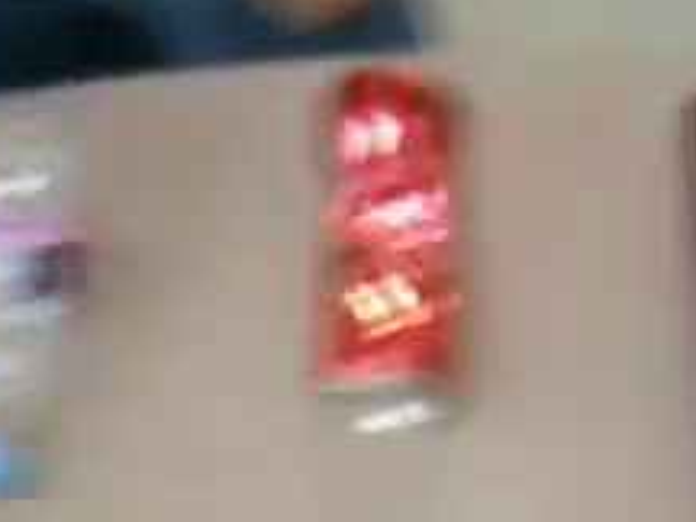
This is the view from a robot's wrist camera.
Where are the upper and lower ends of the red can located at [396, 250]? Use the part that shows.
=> [394, 69] and [387, 432]
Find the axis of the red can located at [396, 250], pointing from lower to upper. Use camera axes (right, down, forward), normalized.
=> [0.06, -0.94, 0.34]
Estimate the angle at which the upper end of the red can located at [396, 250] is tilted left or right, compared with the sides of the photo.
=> Right by 1 deg.
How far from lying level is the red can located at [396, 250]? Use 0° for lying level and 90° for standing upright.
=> 3 deg.
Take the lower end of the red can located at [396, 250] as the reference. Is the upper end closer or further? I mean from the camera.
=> Further.
